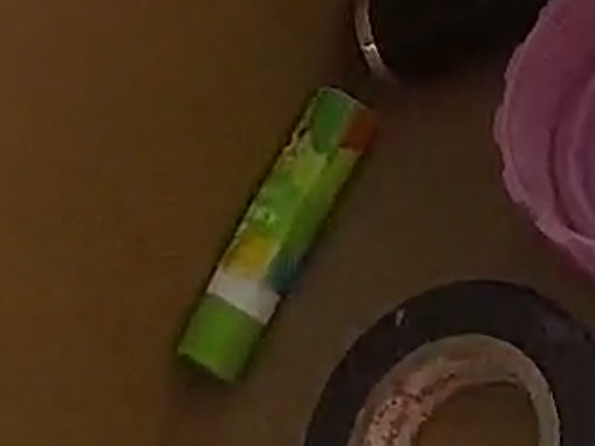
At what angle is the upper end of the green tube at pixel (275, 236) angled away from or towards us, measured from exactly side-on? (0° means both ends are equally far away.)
Away by 6°.

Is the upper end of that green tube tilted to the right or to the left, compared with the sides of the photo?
Right.

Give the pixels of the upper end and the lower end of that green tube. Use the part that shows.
(356, 100) and (200, 375)

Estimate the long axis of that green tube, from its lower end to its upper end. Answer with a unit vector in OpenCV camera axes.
(0.51, -0.85, 0.12)

